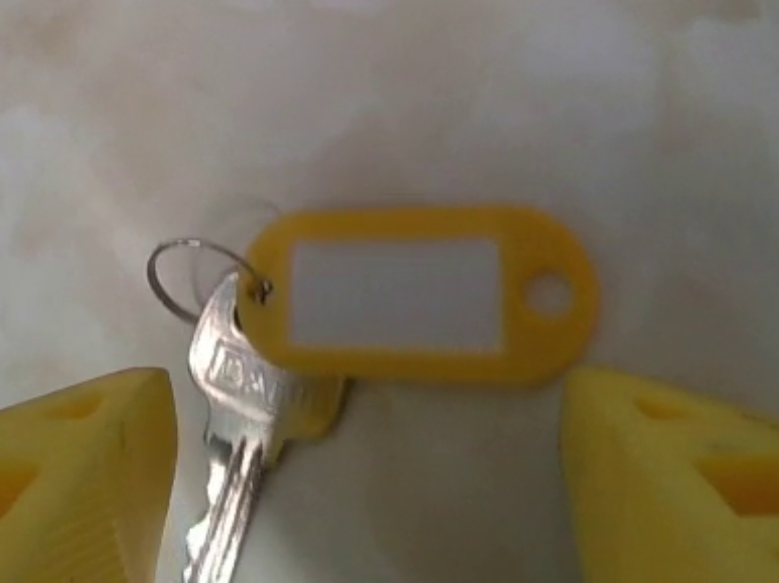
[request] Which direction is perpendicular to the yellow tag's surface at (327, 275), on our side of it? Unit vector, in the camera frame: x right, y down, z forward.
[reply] x=-0.37, y=-0.04, z=-0.93
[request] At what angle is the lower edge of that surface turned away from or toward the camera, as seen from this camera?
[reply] 4° toward the camera
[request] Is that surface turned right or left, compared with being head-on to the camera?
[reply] Left
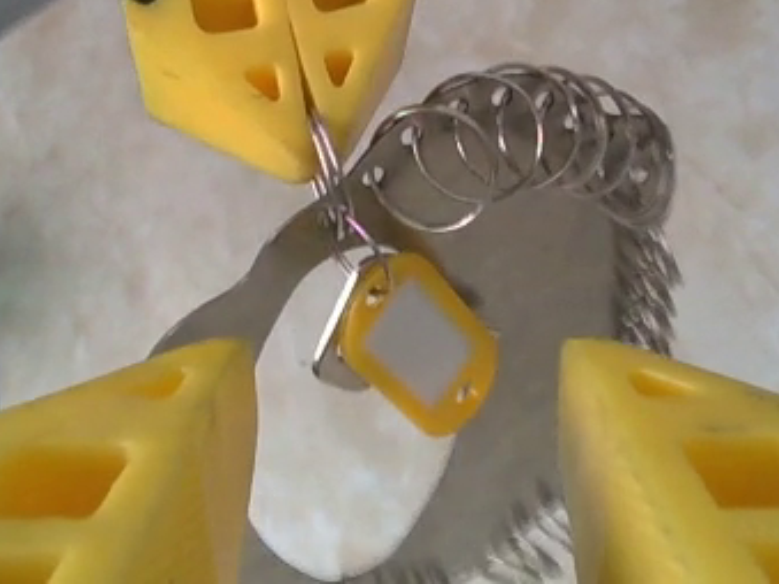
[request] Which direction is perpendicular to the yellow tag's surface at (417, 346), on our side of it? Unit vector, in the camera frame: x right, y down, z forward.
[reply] x=0.55, y=0.38, z=-0.74
